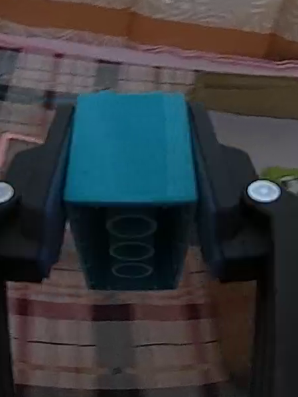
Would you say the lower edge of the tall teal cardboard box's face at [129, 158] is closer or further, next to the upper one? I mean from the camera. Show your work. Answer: Normal (right, down, forward): x=-0.01, y=-0.53, z=-0.85
Result: Closer.
